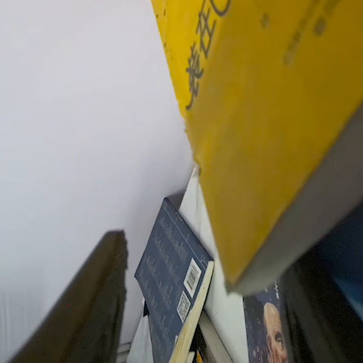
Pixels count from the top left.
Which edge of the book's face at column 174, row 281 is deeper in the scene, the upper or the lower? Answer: upper
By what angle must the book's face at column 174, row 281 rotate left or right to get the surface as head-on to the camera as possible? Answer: turn it 61 deg right
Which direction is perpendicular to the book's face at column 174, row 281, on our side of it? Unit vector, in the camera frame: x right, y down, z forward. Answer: x=-0.87, y=-0.22, z=-0.45
